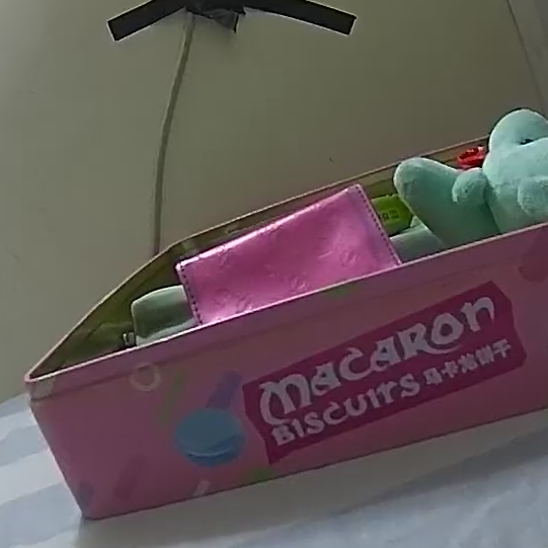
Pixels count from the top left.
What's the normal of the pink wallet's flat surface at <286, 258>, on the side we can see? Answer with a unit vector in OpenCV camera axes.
x=-0.22, y=-0.48, z=-0.85
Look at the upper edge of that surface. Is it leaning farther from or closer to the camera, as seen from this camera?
Farther.
